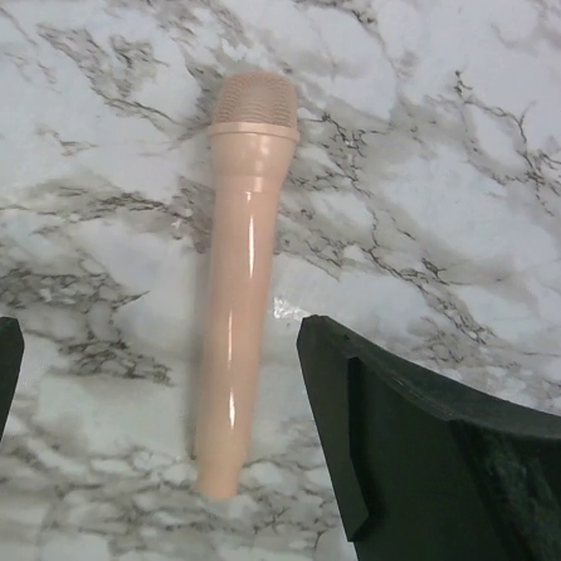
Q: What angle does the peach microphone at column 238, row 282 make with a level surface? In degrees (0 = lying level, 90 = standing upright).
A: 5 deg
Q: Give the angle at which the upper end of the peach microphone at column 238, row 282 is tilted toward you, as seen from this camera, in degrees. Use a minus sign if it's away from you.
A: 10
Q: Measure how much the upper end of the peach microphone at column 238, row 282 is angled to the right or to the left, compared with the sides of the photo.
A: 5 deg right
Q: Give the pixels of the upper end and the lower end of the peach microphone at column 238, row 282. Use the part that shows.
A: column 255, row 71 and column 219, row 499
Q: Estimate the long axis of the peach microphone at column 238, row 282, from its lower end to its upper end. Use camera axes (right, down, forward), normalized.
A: x=0.10, y=-0.99, z=-0.13
